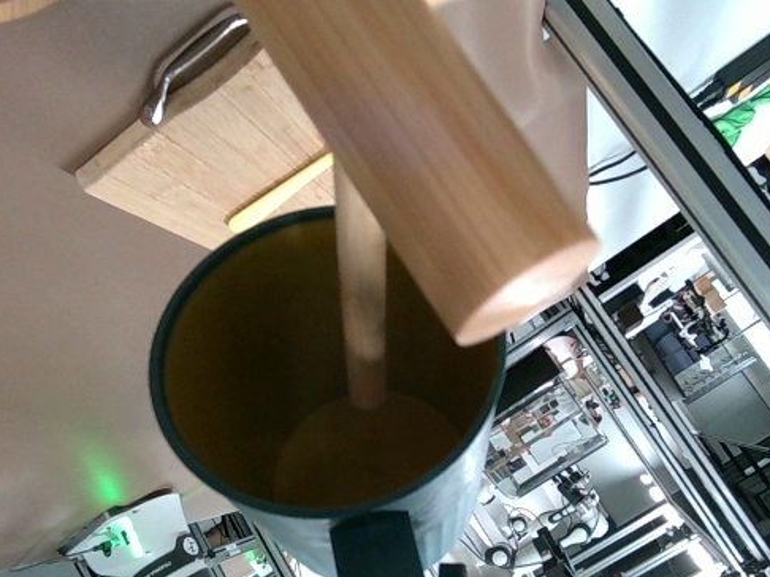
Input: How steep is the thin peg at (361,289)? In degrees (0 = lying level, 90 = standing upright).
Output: 13 degrees
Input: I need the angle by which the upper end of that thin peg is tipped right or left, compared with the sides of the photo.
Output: 5 degrees left
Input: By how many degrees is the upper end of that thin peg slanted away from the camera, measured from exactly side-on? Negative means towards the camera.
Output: -55
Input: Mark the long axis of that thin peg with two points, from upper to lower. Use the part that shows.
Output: (351,161) and (372,409)
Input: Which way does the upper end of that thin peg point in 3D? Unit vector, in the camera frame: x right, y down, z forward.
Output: (-0.02, -0.62, -0.79)
